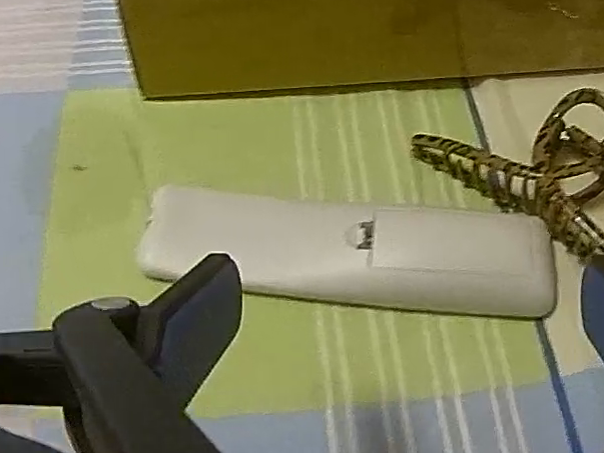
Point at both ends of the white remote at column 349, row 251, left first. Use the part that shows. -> column 142, row 218 and column 557, row 274
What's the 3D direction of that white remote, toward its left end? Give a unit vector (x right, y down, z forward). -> [-0.97, -0.13, 0.20]
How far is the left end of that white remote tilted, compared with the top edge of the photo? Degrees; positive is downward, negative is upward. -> -8
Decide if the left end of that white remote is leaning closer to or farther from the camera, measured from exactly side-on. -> farther from the camera
